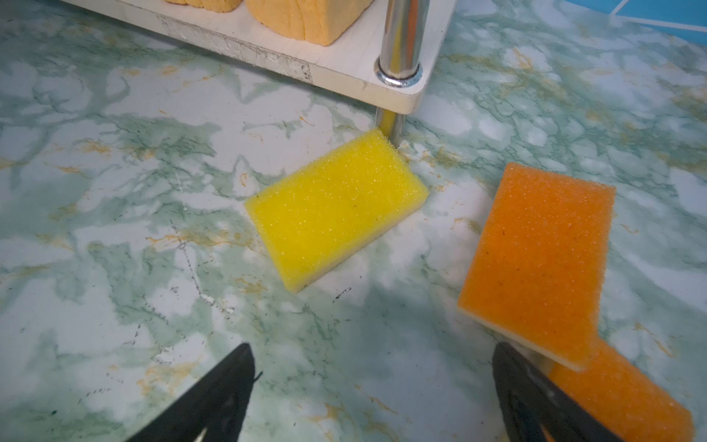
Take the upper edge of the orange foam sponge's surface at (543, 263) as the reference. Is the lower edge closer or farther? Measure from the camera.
Closer
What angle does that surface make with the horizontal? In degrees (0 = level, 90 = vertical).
17°
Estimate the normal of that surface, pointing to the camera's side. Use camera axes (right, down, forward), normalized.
x=-0.27, y=-0.50, z=-0.82
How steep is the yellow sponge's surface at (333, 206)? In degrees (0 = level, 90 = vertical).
0°
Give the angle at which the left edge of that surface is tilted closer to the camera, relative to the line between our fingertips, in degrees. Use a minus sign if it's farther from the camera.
2
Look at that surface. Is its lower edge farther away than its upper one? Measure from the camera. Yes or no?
No
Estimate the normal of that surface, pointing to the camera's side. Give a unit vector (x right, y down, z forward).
x=-0.03, y=-0.37, z=-0.93
